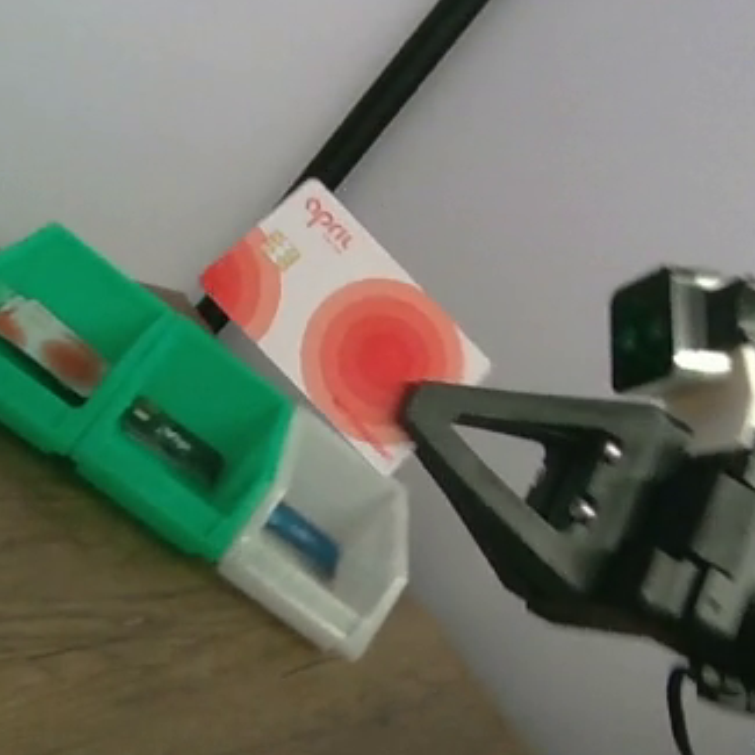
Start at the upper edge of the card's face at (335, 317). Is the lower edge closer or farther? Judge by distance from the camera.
Closer.
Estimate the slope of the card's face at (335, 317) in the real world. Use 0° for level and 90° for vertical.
54 deg.
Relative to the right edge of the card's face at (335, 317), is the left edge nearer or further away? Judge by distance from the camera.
Nearer.
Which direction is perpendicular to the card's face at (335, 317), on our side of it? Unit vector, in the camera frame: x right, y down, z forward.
x=0.23, y=-0.24, z=-0.94
